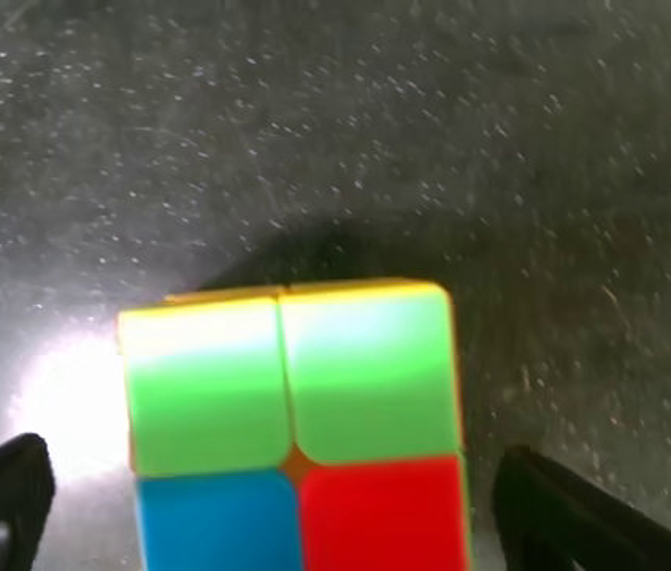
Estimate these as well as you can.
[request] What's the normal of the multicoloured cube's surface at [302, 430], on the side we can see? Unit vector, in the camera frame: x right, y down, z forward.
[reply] (0.10, 0.05, -0.99)
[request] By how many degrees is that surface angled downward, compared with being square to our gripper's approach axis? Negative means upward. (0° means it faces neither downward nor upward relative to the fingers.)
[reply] -25
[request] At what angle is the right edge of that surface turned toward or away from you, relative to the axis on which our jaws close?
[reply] 1° toward
